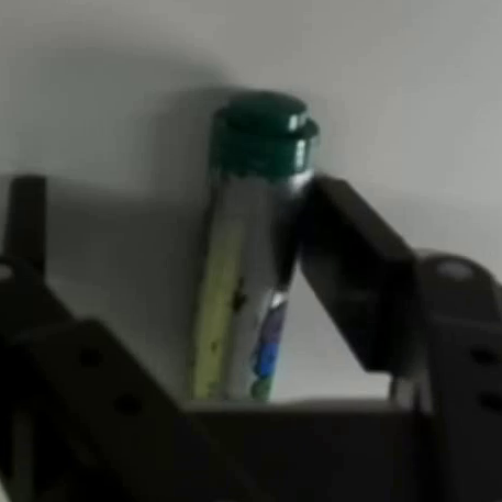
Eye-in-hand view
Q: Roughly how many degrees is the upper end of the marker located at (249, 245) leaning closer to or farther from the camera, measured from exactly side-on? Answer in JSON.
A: {"direction": "closer", "degrees": 27}
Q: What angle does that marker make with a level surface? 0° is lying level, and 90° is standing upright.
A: 1°
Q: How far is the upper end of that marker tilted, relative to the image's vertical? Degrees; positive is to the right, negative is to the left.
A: 10
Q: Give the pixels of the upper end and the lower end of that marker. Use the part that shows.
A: (275, 92) and (223, 404)
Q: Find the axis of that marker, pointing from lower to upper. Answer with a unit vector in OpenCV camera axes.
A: [0.16, -0.88, -0.45]
